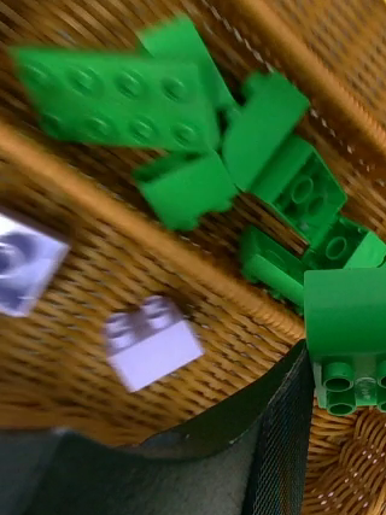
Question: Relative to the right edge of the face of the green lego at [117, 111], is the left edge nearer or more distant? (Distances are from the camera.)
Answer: more distant

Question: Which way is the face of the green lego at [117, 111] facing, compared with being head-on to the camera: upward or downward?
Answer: down

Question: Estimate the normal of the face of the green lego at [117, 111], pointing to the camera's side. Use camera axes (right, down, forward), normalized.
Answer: (-0.18, 0.49, -0.85)

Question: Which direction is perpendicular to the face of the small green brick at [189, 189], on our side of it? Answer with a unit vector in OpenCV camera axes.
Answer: (0.19, 0.27, -0.94)

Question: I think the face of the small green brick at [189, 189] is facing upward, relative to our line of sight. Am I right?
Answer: no

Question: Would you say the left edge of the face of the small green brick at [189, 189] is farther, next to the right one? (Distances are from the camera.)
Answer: no

